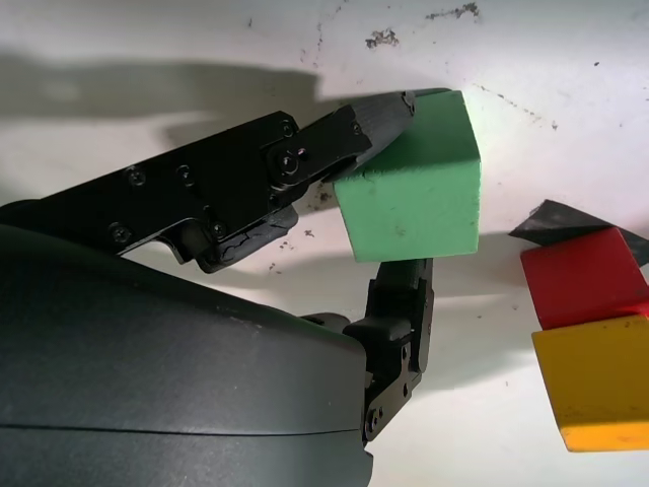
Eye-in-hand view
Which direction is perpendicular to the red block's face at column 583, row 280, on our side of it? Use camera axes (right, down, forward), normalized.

x=-0.59, y=-0.58, z=-0.56

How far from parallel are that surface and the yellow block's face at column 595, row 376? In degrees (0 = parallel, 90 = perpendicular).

12 degrees.

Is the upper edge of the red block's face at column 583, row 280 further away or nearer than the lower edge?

Further away.

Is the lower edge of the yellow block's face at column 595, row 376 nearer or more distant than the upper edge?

Nearer.

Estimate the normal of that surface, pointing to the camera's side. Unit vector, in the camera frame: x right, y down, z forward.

x=-0.57, y=-0.43, z=-0.70

